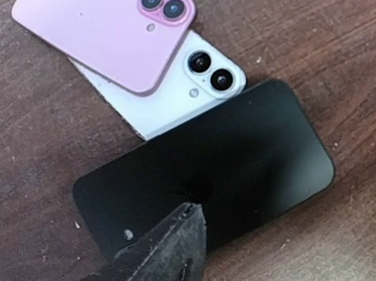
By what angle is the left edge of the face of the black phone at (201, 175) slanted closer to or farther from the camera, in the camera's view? Farther by 8 deg
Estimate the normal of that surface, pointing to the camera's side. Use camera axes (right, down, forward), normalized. x=-0.17, y=-0.03, z=-0.98
